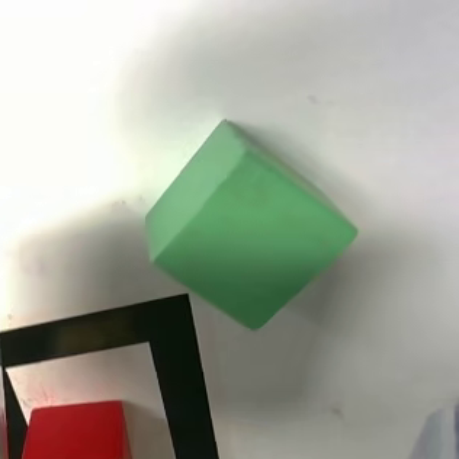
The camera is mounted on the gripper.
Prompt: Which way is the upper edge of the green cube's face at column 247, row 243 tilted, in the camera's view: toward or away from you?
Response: toward me

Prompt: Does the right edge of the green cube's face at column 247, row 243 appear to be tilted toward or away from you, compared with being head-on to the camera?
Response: away from me

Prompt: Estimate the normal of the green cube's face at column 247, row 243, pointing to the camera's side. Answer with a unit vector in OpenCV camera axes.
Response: (0.16, 0.37, -0.91)

